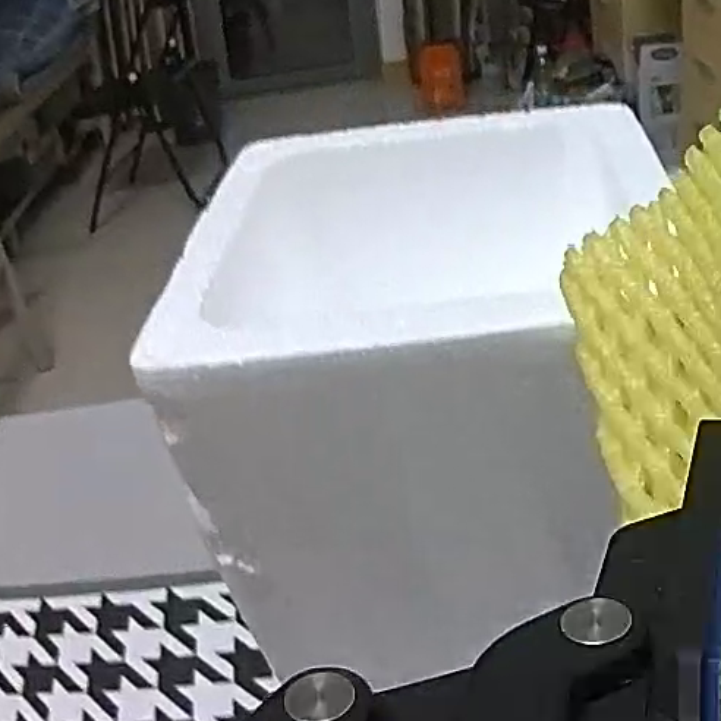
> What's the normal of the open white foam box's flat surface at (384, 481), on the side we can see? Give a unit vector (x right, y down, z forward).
[-0.09, 0.55, -0.83]
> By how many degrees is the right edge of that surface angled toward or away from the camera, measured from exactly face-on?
toward by 4°
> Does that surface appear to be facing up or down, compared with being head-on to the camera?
down
